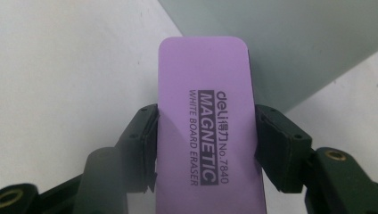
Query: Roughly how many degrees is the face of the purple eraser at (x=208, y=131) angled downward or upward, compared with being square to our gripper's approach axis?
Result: 32° upward.
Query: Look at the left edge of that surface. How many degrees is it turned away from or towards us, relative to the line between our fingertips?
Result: 2° away from us.
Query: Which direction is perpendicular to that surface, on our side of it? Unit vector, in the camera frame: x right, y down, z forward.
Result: [-0.02, -0.24, -0.97]
